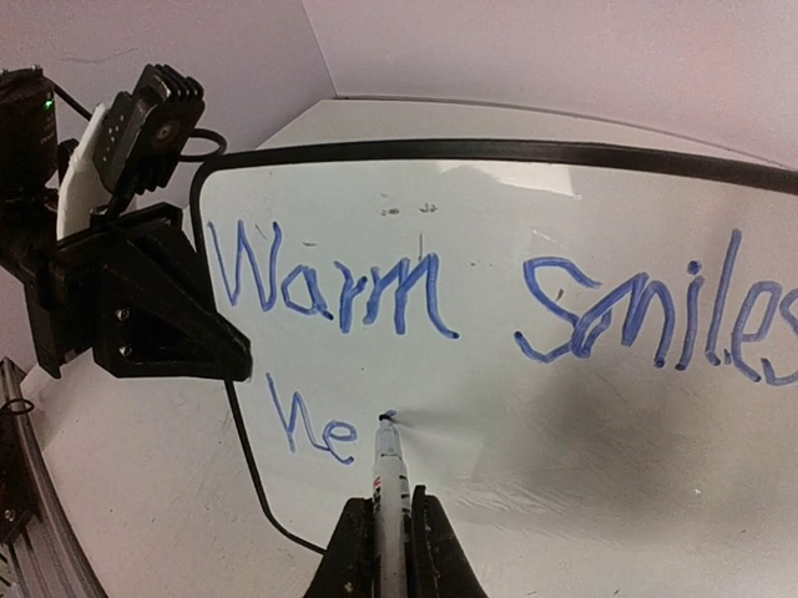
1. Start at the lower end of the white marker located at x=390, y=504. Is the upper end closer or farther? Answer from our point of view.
farther
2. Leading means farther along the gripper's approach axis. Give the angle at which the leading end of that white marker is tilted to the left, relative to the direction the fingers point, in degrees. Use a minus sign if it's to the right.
1
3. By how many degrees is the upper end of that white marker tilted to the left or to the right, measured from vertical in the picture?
2° to the left
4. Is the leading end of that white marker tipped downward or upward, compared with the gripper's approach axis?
downward
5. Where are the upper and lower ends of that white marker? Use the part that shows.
x=387, y=411 and x=394, y=597
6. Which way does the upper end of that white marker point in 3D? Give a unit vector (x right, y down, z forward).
x=-0.04, y=-0.14, z=0.99
